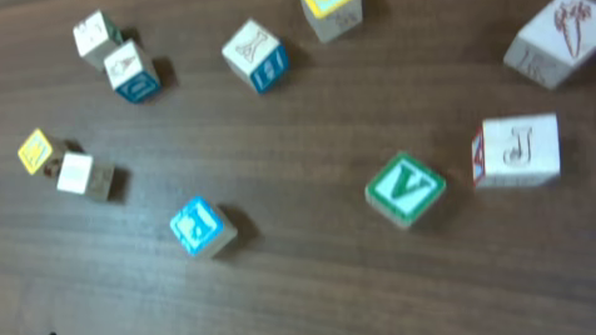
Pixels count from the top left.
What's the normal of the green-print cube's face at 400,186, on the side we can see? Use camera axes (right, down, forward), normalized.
x=-0.26, y=-0.23, z=-0.94
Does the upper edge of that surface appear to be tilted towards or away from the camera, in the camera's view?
Away from the camera
